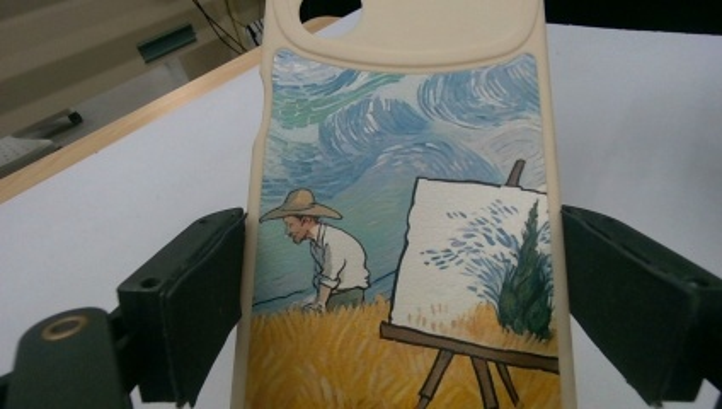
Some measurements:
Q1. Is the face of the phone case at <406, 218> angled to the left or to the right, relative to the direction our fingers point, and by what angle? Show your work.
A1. Normal (right, down, forward): (-0.02, -0.19, -0.98)
Fingers: (0.00, -0.30, 0.95)
Result: 1° left

